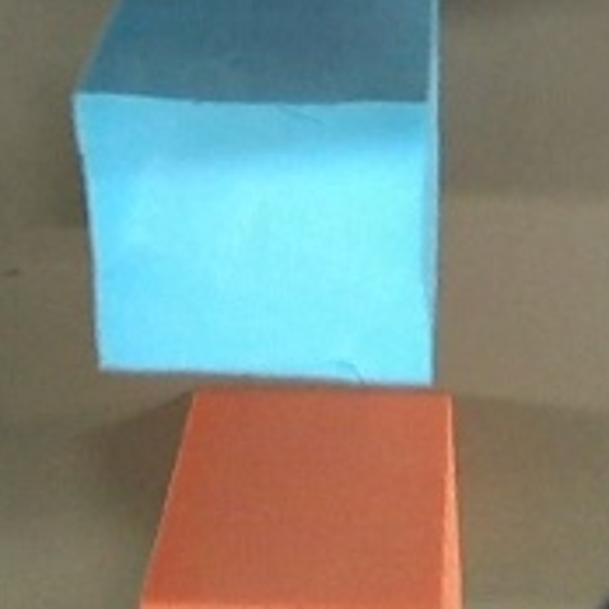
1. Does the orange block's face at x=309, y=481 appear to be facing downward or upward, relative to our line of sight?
up
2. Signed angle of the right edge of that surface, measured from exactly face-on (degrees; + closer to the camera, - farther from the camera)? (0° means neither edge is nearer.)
5
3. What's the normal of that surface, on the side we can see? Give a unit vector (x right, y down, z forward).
[-0.07, -0.76, -0.65]
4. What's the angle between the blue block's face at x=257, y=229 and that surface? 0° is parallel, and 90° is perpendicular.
87 degrees
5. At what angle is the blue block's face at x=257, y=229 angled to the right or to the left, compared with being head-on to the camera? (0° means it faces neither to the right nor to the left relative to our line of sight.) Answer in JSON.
{"direction": "left", "degrees": 11}
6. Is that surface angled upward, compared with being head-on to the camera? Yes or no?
no
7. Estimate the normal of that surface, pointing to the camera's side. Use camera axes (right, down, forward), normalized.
[-0.12, 0.61, -0.78]
